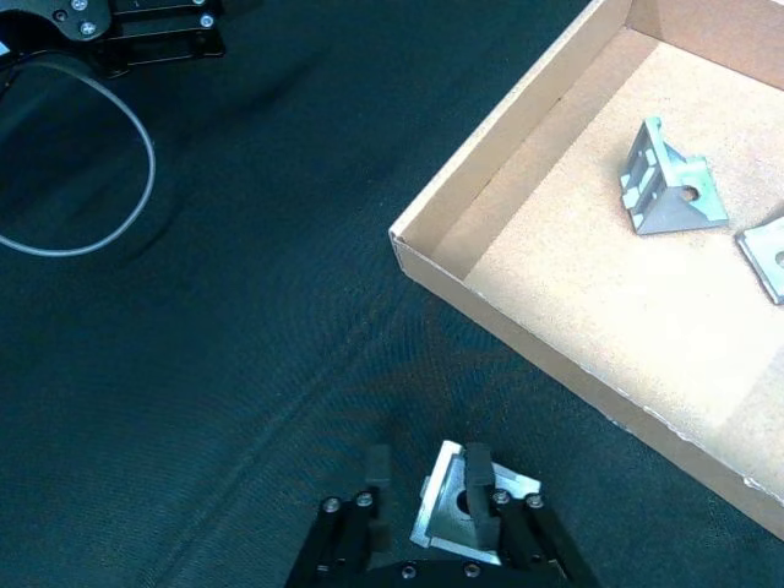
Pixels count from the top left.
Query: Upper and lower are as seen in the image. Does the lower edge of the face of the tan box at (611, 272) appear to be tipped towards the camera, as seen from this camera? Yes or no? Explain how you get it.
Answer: Normal (right, down, forward): x=-0.13, y=-0.37, z=-0.92
Result: yes
